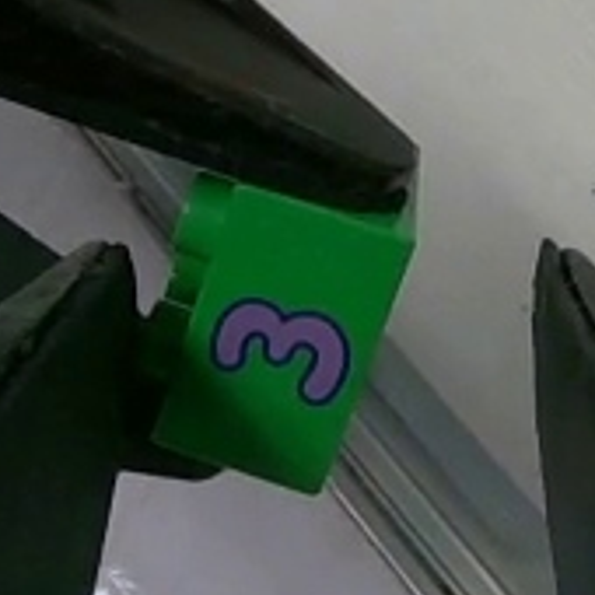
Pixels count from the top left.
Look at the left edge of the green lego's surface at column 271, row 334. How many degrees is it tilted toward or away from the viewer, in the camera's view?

Away from the viewer by 8°.

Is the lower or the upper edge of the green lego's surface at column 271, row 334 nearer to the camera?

The upper edge.

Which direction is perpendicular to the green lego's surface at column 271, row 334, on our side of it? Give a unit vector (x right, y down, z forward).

(-0.10, 0.41, -0.91)

